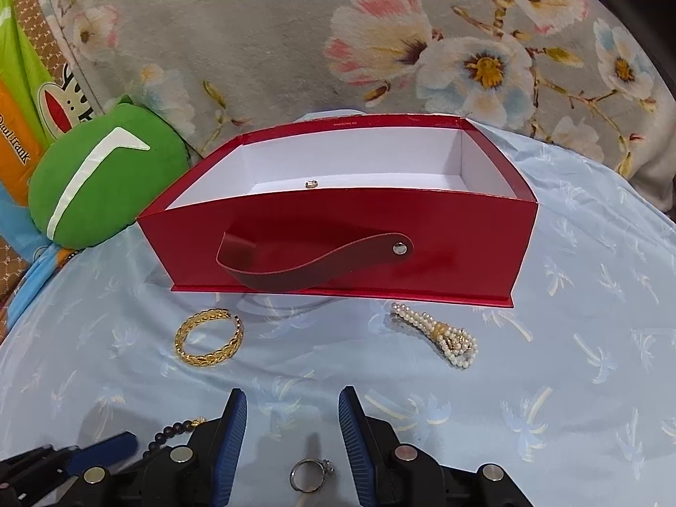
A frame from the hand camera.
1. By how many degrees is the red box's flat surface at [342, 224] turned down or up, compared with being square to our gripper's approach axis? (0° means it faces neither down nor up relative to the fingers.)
down by 38 degrees
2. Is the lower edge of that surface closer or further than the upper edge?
further
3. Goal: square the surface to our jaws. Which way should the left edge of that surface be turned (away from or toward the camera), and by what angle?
turn it toward the camera by 16 degrees
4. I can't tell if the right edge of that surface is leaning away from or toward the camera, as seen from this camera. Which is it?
toward
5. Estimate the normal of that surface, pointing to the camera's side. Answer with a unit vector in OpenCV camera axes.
[-0.17, 0.61, -0.77]
